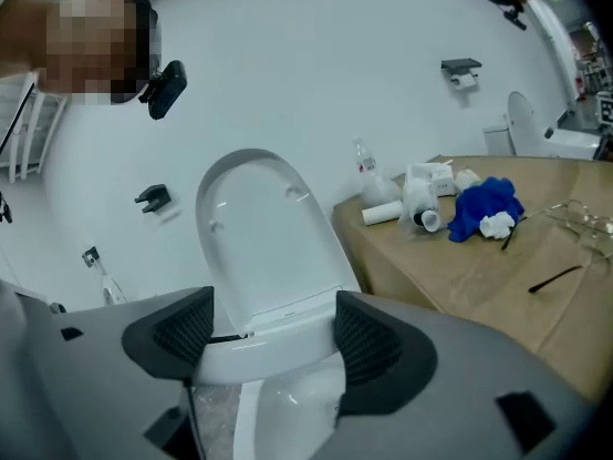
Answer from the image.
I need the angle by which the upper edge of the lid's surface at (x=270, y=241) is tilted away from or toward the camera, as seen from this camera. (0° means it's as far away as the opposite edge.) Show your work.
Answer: Normal (right, down, forward): [0.04, 0.13, -0.99]
Result: Toward the camera by 12°
